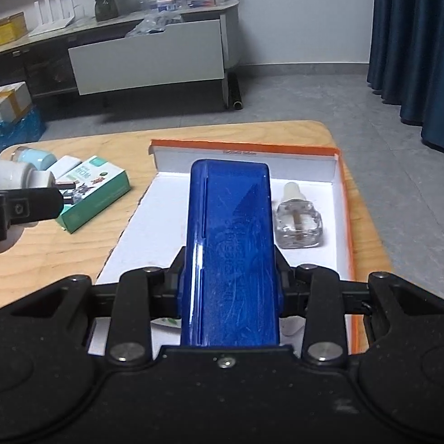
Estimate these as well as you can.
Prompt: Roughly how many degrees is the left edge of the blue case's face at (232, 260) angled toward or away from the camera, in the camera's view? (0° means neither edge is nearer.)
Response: toward by 7°

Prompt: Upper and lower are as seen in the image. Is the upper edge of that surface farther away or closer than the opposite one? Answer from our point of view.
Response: farther away

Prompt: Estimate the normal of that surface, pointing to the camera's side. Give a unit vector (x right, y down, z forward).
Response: x=0.08, y=-0.47, z=-0.88

